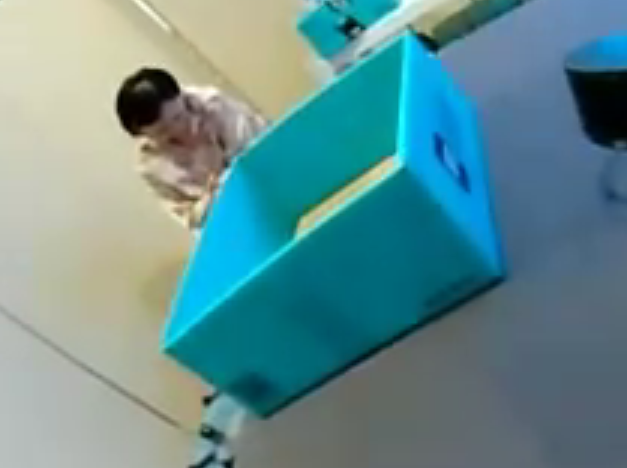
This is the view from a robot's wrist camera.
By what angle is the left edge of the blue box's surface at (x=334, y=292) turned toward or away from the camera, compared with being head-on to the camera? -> away from the camera by 3 deg
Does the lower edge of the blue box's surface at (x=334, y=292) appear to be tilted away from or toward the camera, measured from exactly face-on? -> away from the camera
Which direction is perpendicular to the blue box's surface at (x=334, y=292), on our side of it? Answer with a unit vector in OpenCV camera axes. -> (-0.07, 0.58, -0.81)
